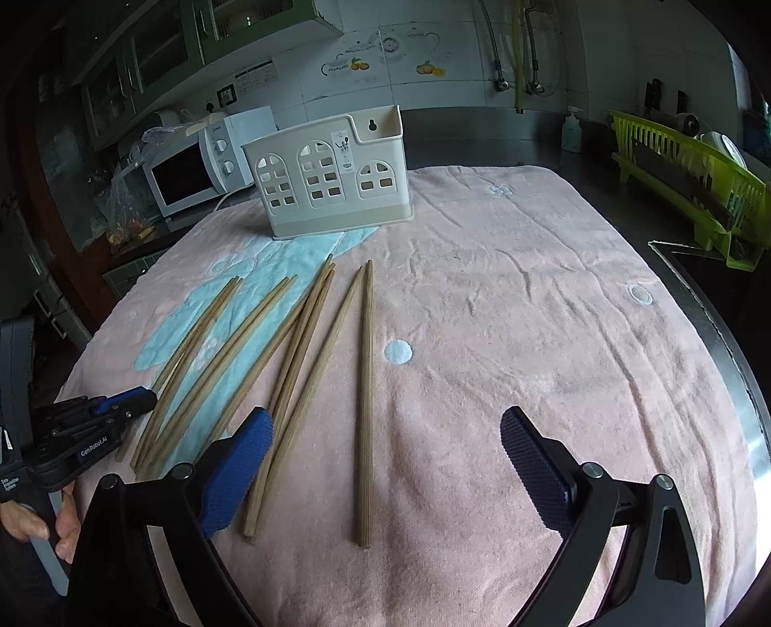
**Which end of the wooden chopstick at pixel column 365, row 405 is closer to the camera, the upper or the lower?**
The lower end.

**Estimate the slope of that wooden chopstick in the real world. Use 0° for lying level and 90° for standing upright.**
1°.

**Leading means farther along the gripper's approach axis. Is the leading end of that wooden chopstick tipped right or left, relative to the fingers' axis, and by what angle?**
Left by 1°.

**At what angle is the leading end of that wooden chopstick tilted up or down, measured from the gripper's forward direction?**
Up by 30°.

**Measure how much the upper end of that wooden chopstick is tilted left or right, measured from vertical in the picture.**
Right by 1°.

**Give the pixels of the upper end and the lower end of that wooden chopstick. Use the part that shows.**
column 369, row 260 and column 364, row 548

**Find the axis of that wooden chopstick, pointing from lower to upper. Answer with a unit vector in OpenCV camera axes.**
(-0.02, -0.68, 0.74)

